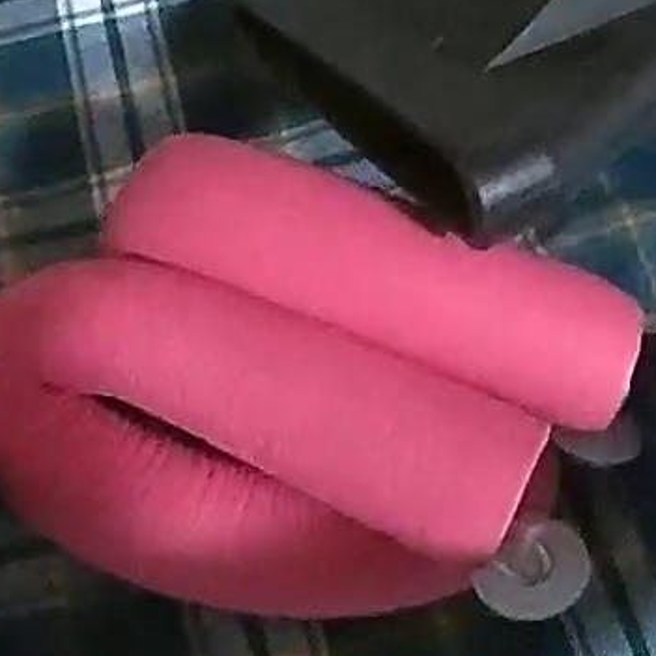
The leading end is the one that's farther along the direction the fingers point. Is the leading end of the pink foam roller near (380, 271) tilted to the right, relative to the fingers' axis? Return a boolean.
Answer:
False
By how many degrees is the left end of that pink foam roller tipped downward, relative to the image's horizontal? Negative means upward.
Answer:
-22
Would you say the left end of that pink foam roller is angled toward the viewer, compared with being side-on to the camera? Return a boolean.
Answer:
False
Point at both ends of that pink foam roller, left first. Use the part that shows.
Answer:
(127, 163) and (635, 371)
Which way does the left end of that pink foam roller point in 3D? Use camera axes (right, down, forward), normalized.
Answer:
(-0.90, -0.39, 0.19)
